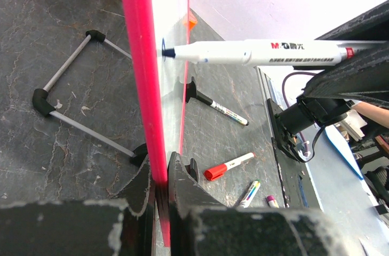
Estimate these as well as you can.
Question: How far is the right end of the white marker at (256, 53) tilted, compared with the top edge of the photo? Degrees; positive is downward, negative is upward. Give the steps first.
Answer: Ends: right (382, 51); left (161, 54)
Result: -1

